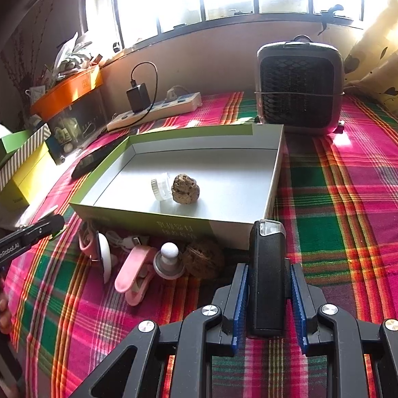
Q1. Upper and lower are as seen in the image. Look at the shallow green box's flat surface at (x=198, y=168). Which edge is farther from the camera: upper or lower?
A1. The upper edge

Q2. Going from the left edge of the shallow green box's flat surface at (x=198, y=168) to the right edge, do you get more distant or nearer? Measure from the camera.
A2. Nearer

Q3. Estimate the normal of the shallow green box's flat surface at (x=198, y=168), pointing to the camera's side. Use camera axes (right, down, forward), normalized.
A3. x=-0.28, y=-0.70, z=-0.66

